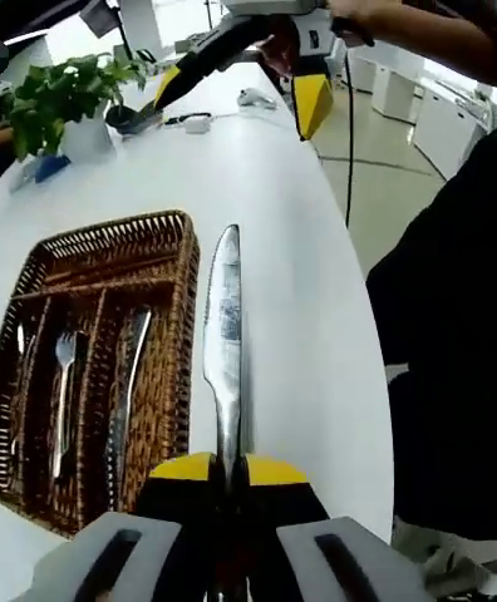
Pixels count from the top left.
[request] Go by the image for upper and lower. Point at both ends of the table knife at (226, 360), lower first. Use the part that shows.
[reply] (230, 495) and (223, 225)
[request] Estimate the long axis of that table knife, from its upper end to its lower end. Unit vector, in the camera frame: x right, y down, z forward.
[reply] [0.06, 0.88, -0.48]
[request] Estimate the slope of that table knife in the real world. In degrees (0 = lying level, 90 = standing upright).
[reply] 2 degrees
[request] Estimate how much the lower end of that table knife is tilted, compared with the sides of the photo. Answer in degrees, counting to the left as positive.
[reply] -1
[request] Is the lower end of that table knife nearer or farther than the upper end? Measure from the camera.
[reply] nearer
